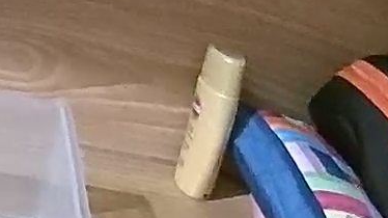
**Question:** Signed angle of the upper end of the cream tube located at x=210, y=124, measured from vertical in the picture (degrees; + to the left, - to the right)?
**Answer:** -14

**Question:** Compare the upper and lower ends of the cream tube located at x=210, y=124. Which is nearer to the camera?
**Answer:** The upper end.

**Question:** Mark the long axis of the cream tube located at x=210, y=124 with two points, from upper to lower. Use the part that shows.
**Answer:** x=227, y=50 and x=190, y=197

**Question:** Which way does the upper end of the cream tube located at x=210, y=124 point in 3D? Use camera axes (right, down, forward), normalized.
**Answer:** (0.25, -0.92, -0.31)

